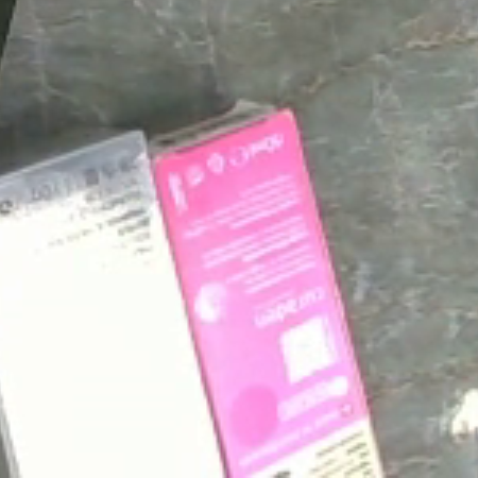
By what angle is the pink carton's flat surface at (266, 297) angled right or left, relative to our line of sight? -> 26 degrees right
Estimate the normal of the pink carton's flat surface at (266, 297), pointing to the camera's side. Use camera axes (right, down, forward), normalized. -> x=0.41, y=0.08, z=-0.91
